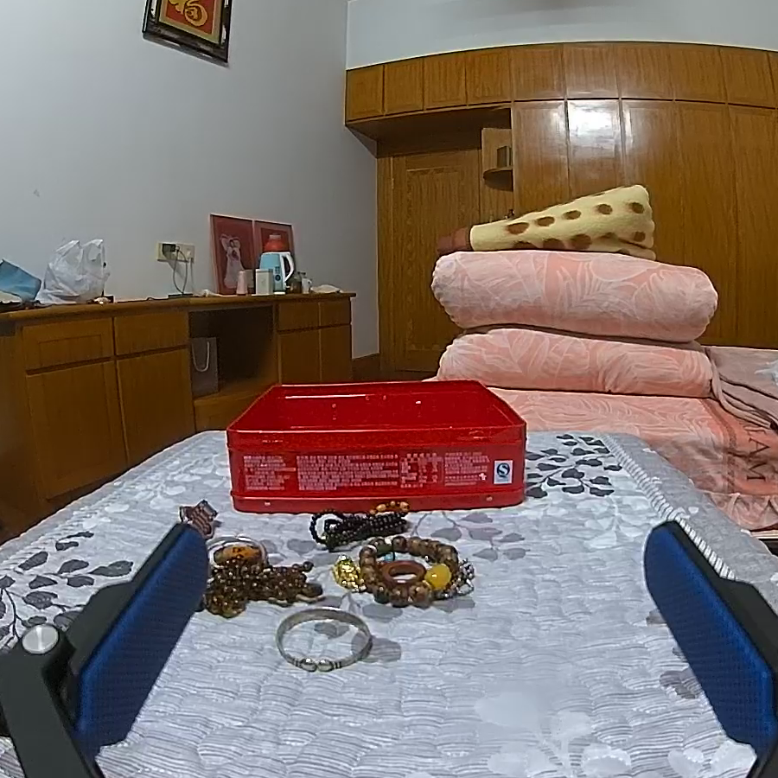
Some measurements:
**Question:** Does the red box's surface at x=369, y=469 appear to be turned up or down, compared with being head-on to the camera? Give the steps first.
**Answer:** Normal (right, down, forward): [0.03, 0.16, -0.99]
Result: Down

